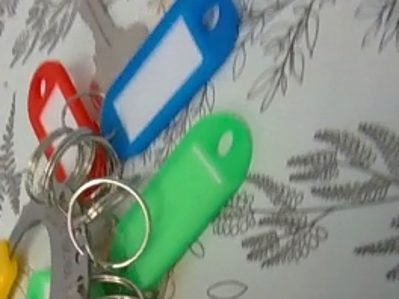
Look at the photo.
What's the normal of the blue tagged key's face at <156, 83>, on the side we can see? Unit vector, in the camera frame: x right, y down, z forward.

[-0.64, -0.20, -0.74]

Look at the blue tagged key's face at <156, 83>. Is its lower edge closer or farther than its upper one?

Closer

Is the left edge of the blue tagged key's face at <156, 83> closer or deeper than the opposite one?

Deeper

